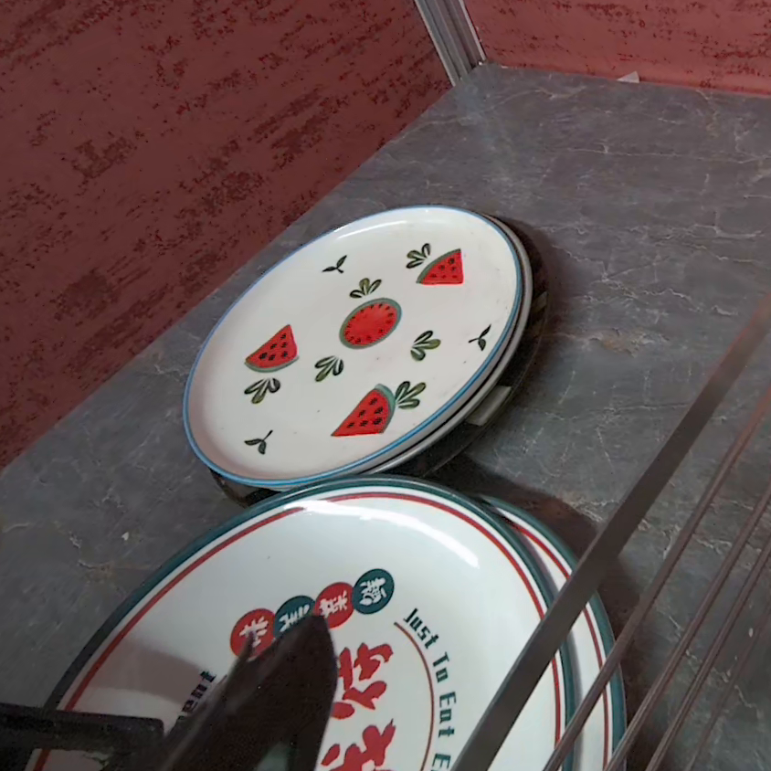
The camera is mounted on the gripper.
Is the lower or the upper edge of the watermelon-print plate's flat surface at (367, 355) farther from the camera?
upper
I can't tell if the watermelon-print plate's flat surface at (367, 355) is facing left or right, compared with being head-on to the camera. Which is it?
left
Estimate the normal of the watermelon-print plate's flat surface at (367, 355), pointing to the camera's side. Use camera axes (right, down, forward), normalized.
[-0.45, -0.60, -0.66]
